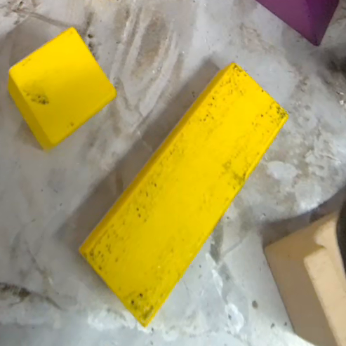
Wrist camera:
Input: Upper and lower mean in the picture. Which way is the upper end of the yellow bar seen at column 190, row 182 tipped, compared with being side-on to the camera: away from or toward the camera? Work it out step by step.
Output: Ends: upper column 259, row 83; lower column 113, row 292
Axis, lower to upper (right, down, forward): (0.63, -0.74, 0.23)
Result: away
